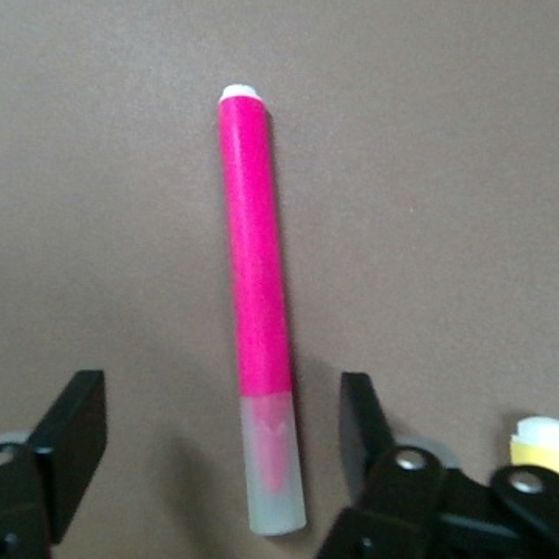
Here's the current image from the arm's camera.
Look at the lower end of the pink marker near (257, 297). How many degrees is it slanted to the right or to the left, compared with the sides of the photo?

right by 5 degrees

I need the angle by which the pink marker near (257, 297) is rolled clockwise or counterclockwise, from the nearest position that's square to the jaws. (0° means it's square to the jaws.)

CCW by 4 degrees

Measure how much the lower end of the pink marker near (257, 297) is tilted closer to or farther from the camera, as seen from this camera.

closer by 7 degrees

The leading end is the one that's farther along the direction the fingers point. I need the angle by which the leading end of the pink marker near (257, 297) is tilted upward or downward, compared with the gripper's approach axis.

up by 69 degrees

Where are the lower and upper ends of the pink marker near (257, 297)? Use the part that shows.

(278, 534) and (239, 85)

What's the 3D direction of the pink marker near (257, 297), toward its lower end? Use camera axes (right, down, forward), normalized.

[0.10, 0.99, -0.14]

